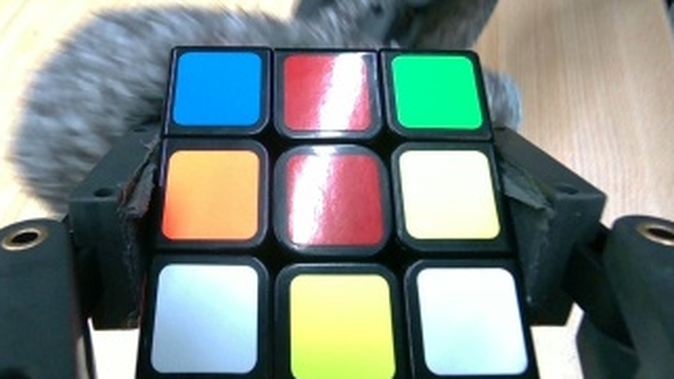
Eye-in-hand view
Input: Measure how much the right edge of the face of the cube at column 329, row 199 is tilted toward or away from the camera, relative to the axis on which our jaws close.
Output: 1 deg toward.
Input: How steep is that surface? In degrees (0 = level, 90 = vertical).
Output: 16 deg.
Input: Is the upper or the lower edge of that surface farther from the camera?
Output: Upper.
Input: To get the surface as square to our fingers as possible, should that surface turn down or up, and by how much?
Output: Turn it 40 deg down.
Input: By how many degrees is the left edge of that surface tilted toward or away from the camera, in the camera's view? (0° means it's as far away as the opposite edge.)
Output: 5 deg toward.
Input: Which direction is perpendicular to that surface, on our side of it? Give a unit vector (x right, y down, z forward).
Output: (0.09, -0.32, -0.94)
